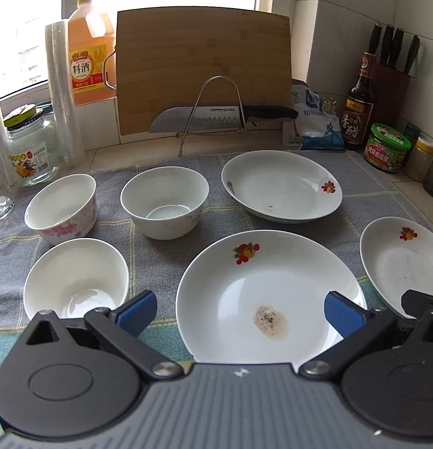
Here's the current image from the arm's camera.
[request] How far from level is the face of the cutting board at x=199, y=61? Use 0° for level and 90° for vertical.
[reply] 72°
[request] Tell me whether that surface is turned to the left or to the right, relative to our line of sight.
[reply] Right
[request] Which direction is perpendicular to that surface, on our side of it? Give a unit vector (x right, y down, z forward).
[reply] x=0.29, y=0.38, z=-0.88
